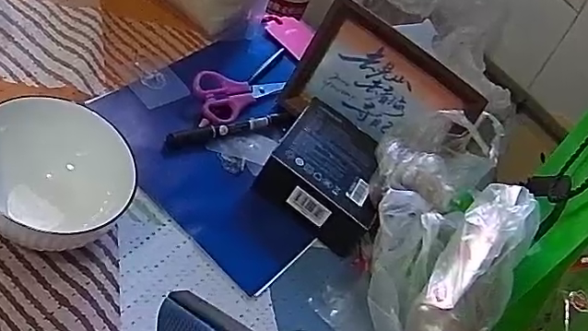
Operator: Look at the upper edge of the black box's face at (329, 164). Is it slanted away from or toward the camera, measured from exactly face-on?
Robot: Away
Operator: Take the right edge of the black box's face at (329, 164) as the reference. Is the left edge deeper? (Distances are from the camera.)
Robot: No
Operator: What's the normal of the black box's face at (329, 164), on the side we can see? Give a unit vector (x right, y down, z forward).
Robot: x=0.42, y=-0.61, z=-0.67
